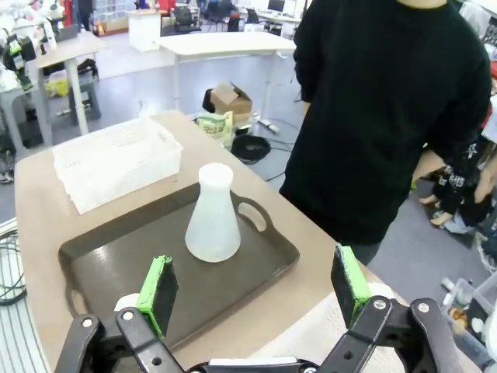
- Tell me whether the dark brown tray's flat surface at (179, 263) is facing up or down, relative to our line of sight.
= up
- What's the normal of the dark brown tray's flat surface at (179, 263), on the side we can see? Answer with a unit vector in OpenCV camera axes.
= (0.11, -0.75, -0.66)
